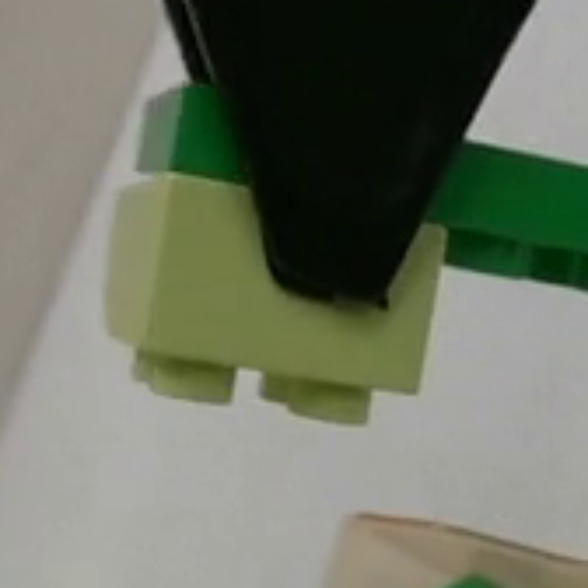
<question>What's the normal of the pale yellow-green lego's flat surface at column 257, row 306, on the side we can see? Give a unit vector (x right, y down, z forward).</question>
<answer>[0.19, 0.09, -0.98]</answer>
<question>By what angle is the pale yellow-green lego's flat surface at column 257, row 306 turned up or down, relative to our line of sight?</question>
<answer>6 degrees down</answer>
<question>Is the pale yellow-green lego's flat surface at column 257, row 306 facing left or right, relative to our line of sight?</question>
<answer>right</answer>
